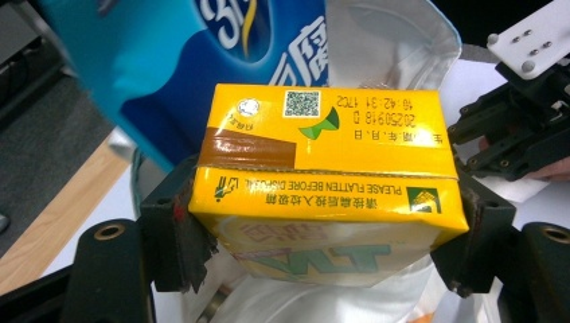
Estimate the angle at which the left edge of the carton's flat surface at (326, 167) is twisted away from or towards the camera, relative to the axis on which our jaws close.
Away by 3 degrees.
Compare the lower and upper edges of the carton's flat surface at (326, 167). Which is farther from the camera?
Upper.
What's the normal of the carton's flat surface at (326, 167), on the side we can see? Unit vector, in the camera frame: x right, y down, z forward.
[-0.05, -0.43, -0.90]
